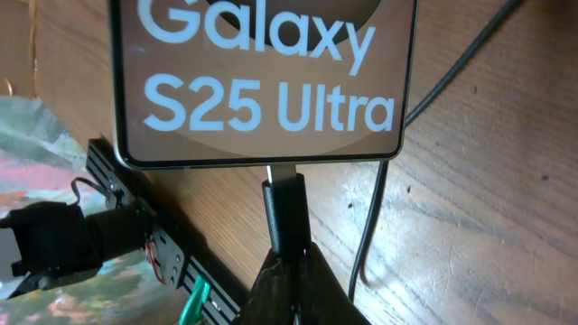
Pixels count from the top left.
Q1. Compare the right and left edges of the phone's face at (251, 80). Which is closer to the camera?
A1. Left

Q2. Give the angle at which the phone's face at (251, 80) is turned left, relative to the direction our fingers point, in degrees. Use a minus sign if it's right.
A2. -22

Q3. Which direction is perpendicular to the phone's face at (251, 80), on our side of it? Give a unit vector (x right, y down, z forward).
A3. (0.37, 0.23, -0.90)

